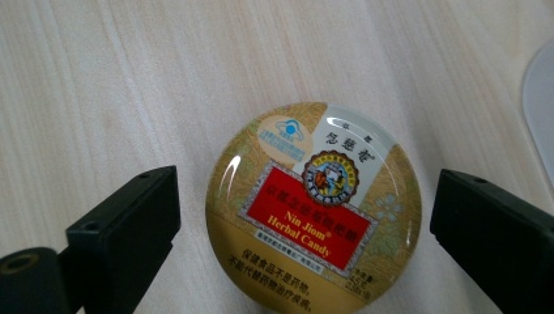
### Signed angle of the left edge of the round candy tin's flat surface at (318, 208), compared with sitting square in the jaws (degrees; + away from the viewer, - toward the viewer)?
1

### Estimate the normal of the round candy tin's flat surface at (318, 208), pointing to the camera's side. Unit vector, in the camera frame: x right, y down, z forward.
[-0.01, -0.04, -1.00]

